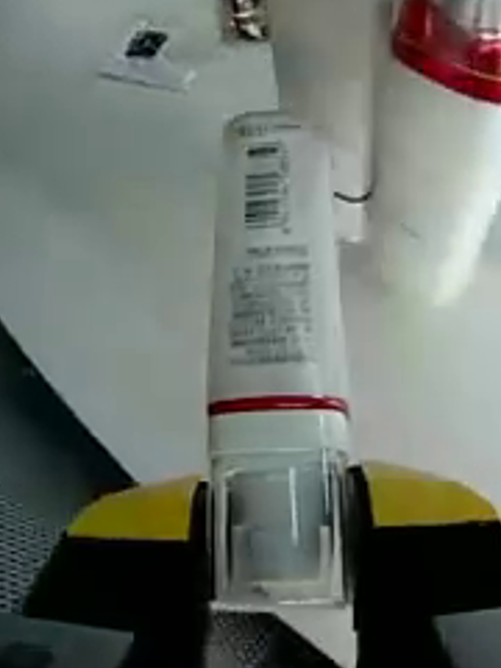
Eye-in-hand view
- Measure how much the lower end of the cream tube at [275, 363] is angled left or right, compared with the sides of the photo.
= 1 degree right
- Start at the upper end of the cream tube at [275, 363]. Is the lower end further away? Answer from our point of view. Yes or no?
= No
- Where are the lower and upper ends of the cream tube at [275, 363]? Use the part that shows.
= [278, 608] and [273, 115]
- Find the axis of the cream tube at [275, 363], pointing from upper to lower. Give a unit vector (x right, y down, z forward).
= x=-0.01, y=0.94, z=-0.35
